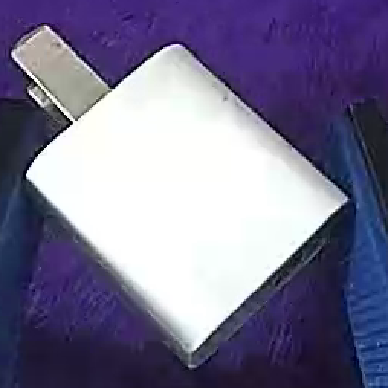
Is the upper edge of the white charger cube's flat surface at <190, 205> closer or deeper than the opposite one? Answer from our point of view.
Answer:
deeper
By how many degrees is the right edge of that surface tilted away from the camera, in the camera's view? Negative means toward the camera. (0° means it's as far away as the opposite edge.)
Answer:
0
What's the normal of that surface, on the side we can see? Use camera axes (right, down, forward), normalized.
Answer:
x=0.00, y=-0.28, z=-0.96
